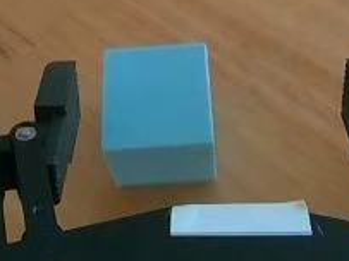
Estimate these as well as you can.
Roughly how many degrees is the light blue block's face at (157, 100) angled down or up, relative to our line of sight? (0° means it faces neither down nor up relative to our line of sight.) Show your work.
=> Normal (right, down, forward): x=-0.08, y=-0.36, z=-0.93
Result: Up by 24°
